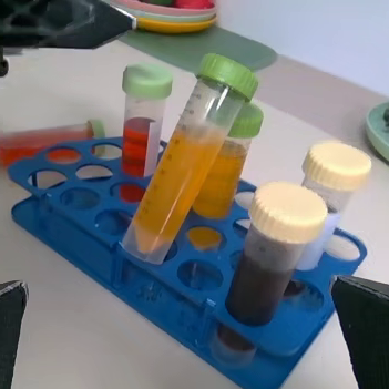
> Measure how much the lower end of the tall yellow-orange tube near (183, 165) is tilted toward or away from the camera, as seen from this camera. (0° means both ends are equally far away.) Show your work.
Ends: lower (137, 258); upper (235, 62)
Axis, upper to lower (right, down, forward): (-0.45, 0.89, 0.08)
Result: Away by 2°.
